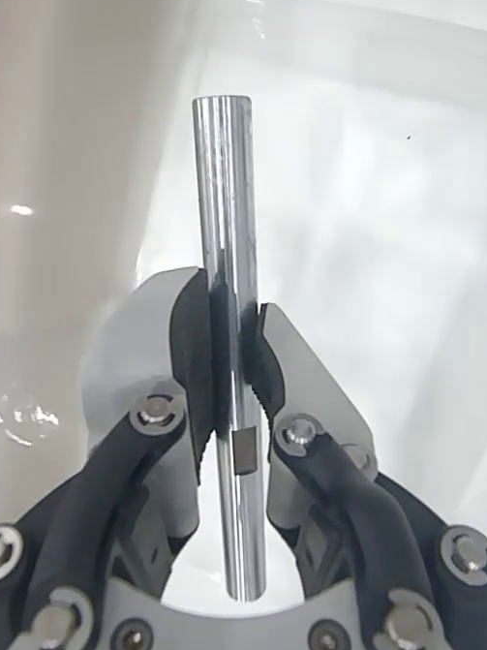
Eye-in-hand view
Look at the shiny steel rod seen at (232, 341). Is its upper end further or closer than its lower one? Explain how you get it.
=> Ends: upper (221, 95); lower (244, 601)
Axis, lower to upper (right, down, forward): (-0.04, -0.98, -0.22)
Result: closer
